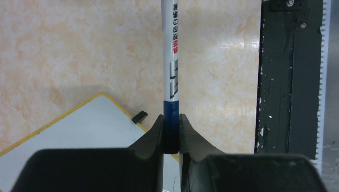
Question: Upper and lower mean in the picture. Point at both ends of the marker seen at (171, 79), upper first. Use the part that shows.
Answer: (170, 0) and (171, 153)

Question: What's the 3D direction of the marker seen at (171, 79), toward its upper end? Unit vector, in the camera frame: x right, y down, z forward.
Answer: (-0.01, -0.98, -0.19)

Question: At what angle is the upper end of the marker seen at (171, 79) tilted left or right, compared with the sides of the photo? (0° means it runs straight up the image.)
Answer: left by 1 degree

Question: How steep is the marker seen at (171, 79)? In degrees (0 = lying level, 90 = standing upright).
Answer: 10 degrees

